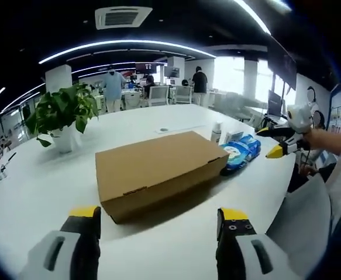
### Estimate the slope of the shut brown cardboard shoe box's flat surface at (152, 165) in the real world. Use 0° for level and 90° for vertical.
1°

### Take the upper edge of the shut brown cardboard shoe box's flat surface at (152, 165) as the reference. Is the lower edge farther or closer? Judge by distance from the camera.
Closer

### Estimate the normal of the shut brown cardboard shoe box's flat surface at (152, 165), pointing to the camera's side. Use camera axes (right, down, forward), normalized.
(0.04, -0.89, -0.46)

